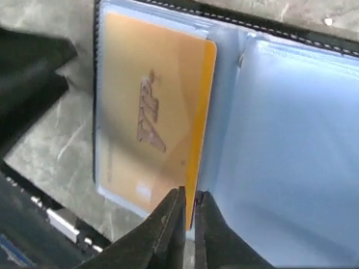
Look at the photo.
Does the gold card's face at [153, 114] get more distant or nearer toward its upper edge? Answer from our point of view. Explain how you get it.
Normal (right, down, forward): x=-0.57, y=0.30, z=-0.76
Result: nearer
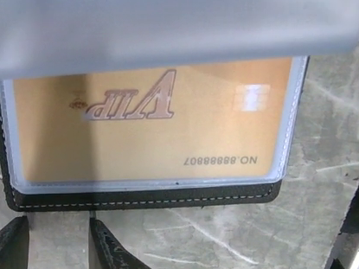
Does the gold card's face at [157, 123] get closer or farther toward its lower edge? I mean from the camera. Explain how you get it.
Normal (right, down, forward): x=0.22, y=0.35, z=-0.91
Result: farther
